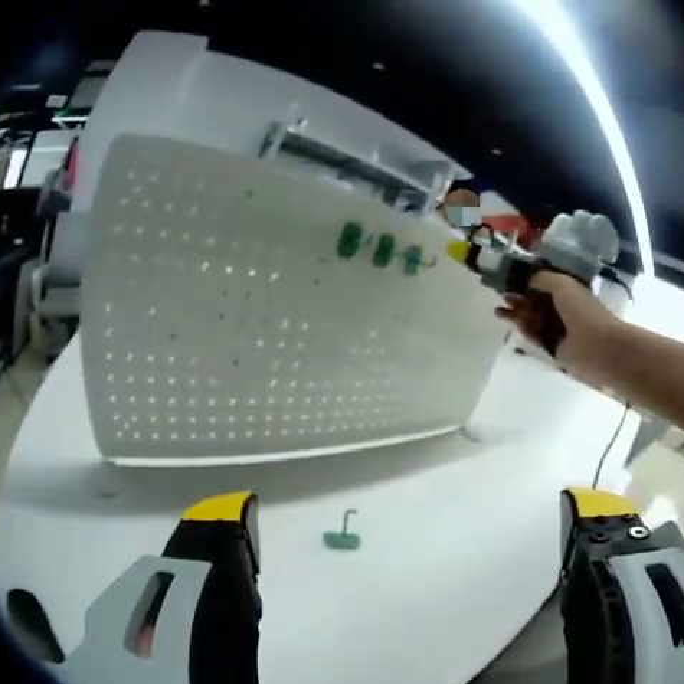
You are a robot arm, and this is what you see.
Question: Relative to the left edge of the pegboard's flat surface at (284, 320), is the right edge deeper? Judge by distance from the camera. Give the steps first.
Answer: Normal (right, down, forward): [0.45, 0.39, -0.80]
Result: yes

